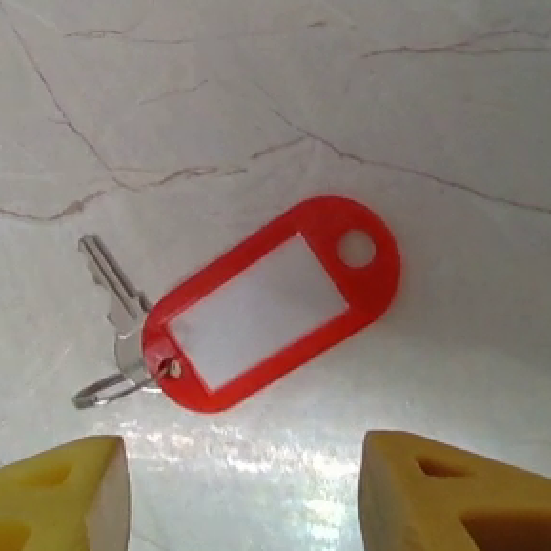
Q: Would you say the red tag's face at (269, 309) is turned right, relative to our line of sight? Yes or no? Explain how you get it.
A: Normal (right, down, forward): [-0.33, 0.22, -0.92]
Result: no
